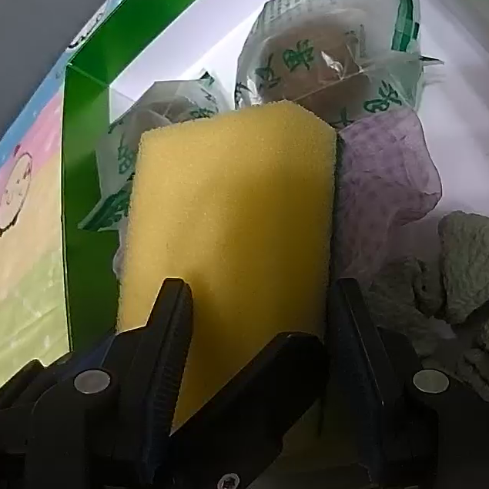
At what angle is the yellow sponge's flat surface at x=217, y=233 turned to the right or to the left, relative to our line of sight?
42° left
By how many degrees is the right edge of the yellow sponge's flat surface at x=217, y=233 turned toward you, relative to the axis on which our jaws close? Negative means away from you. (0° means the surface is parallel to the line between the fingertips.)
37
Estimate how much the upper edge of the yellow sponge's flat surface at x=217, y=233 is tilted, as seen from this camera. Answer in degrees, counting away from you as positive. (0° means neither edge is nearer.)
10
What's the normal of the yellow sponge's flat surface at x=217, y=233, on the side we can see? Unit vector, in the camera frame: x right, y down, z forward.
[-0.62, -0.11, -0.78]
